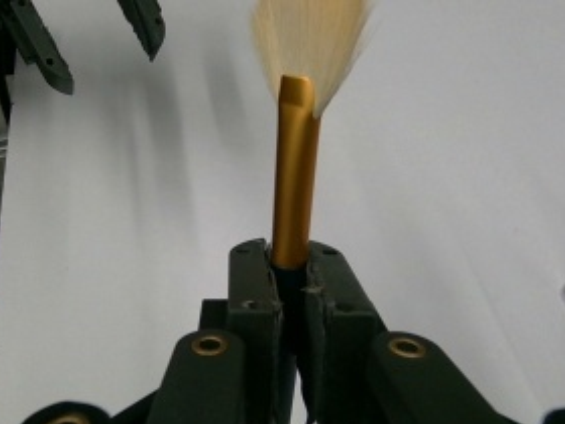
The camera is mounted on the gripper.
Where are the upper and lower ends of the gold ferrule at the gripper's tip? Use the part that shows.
column 301, row 77 and column 291, row 268
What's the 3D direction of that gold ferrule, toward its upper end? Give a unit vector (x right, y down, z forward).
(0.03, -0.93, -0.37)
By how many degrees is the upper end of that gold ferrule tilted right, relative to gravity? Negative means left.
2
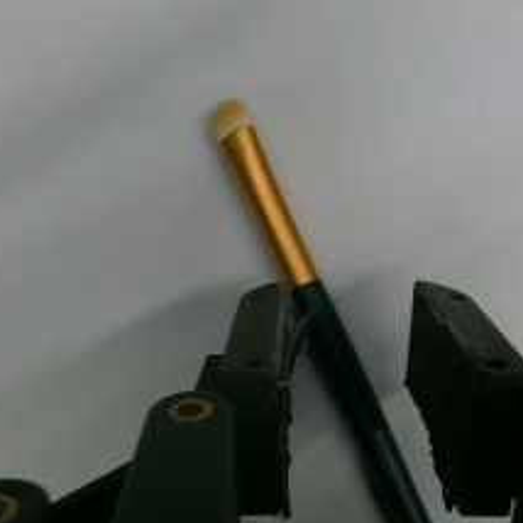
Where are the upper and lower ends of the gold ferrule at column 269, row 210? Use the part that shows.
column 234, row 131 and column 302, row 285
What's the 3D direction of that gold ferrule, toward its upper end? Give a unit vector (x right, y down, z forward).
(-0.40, -0.91, 0.08)
